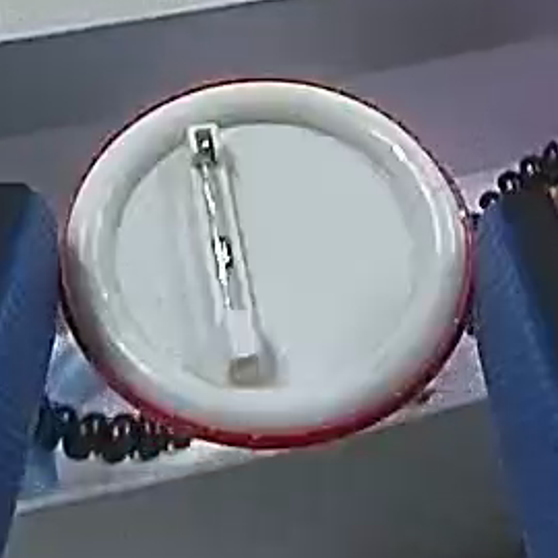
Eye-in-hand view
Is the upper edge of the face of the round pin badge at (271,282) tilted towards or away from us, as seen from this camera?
Away from us.
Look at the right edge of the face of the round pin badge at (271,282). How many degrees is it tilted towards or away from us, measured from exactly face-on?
Away from us by 1 degree.
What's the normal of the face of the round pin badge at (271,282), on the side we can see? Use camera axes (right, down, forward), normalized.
(0.03, -0.37, -0.93)
